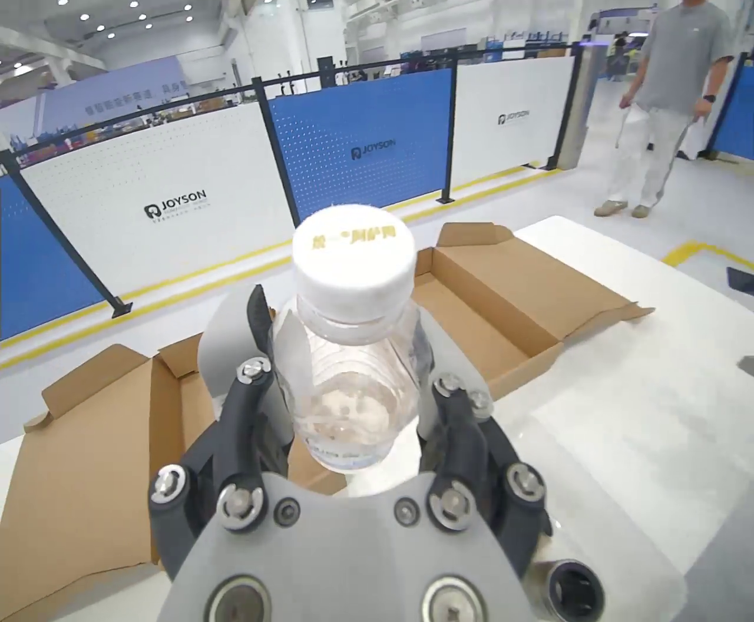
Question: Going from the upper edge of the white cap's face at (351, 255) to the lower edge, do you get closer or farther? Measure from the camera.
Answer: closer

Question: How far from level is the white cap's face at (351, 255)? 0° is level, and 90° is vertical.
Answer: 15 degrees

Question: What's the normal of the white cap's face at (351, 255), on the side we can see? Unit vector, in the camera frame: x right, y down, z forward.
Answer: x=0.06, y=-0.54, z=-0.84

